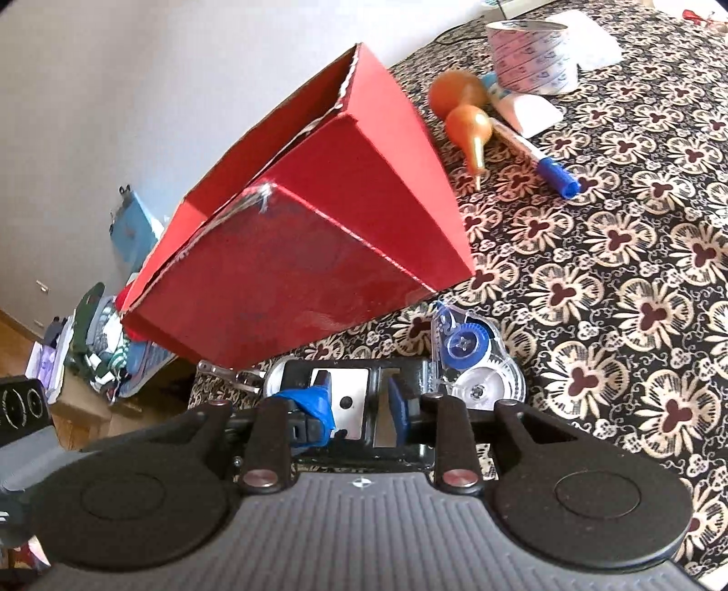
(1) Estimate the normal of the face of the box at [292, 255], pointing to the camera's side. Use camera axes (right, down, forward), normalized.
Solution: (0.01, 0.77, -0.64)
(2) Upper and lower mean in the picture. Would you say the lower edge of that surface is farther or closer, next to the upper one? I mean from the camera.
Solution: Farther.
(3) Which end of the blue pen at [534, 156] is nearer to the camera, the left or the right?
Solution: The right end.
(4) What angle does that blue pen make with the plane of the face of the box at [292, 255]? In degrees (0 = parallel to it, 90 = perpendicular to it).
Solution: 83 deg.
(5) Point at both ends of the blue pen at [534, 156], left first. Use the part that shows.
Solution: [489, 120] and [577, 194]
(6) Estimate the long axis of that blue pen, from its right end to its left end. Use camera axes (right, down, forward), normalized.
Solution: (-0.12, -0.72, 0.68)
